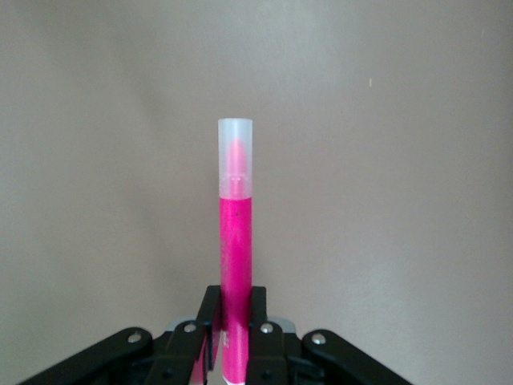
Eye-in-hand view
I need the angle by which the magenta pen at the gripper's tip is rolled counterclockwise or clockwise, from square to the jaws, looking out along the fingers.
Clockwise by 2°.
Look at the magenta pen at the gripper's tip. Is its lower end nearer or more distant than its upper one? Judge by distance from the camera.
More distant.
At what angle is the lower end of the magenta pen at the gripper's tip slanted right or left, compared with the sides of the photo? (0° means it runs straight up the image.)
Left by 1°.
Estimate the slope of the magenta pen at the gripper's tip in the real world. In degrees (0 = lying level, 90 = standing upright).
5°.
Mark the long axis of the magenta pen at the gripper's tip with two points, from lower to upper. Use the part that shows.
x=234, y=384 and x=237, y=118
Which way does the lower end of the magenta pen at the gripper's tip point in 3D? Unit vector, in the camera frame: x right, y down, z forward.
[-0.02, 0.99, 0.10]
